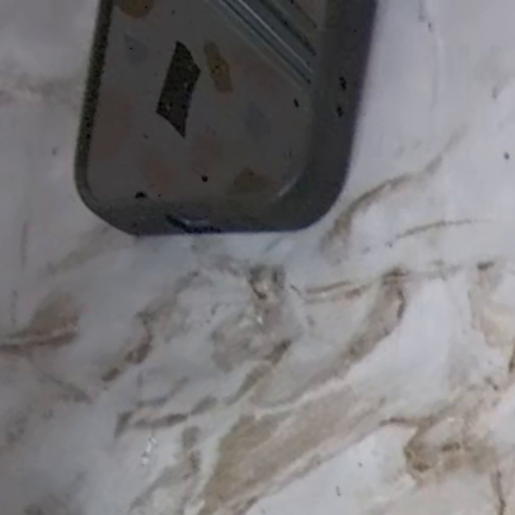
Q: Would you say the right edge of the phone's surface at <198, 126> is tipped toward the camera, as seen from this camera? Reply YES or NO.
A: YES
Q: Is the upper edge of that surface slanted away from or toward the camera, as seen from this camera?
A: away
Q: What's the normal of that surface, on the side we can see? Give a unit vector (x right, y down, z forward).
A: x=-0.70, y=-0.42, z=-0.59
